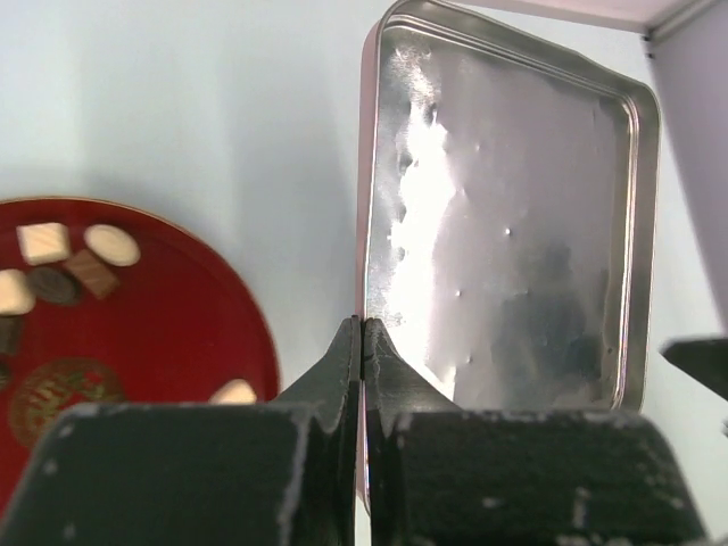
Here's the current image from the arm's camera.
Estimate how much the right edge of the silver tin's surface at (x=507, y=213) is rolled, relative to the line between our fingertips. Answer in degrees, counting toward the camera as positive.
-23
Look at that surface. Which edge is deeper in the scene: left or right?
right
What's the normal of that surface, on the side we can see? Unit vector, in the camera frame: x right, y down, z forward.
(0.38, -0.03, -0.92)
